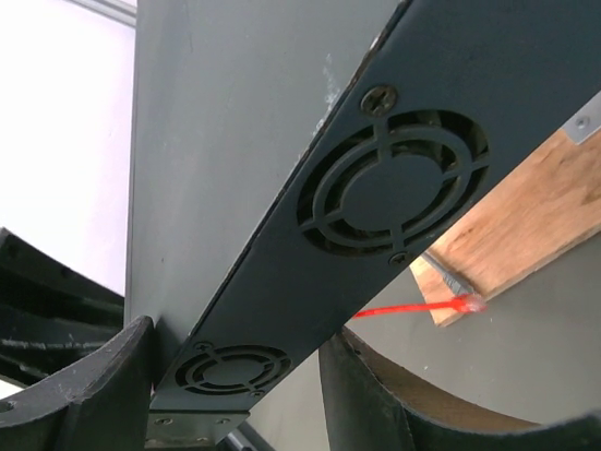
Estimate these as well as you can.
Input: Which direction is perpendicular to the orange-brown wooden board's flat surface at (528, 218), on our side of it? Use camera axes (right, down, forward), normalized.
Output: x=-0.81, y=-0.20, z=-0.55
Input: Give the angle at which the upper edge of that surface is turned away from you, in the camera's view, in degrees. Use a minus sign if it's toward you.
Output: 14
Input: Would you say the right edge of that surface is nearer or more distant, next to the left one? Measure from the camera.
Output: Nearer.
